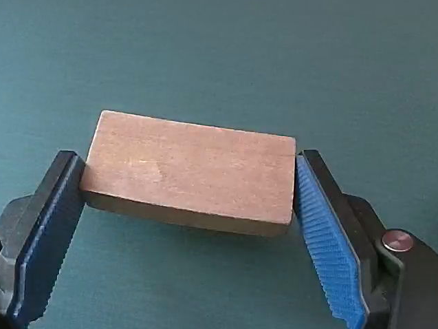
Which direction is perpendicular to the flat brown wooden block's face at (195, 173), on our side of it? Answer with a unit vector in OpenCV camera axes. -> [0.00, -0.39, -0.92]
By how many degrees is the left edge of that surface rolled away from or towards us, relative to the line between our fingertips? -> away by 4 degrees
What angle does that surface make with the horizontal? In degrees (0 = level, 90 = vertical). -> 11 degrees
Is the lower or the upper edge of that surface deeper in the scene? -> upper
